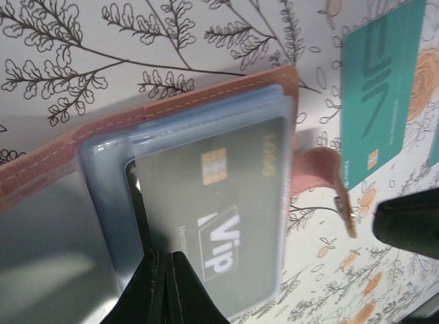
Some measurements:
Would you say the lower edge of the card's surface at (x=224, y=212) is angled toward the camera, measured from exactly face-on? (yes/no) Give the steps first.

Normal (right, down, forward): x=0.54, y=0.36, z=-0.76
Result: no

